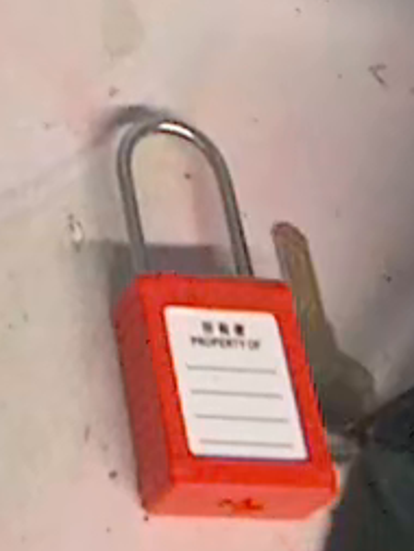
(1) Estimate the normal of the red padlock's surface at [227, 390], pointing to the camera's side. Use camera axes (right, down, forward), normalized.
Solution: [0.36, -0.39, -0.85]
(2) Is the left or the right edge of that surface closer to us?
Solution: Left.
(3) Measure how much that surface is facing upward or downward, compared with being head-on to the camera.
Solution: Up by 21°.
